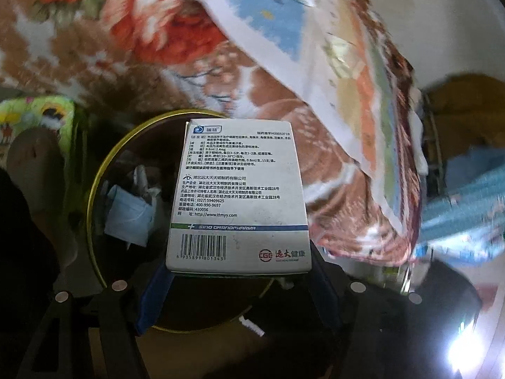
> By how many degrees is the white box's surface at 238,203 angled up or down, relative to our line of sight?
up by 25 degrees
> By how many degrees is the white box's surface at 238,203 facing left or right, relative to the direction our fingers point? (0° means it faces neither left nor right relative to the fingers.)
right by 1 degree
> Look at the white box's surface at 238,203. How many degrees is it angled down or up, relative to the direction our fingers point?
up by 44 degrees
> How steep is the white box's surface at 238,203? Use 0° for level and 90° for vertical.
43 degrees
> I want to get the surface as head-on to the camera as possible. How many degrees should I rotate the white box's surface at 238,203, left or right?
turn it left by 2 degrees
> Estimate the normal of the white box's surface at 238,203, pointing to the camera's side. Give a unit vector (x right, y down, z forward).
(0.08, -0.48, -0.87)
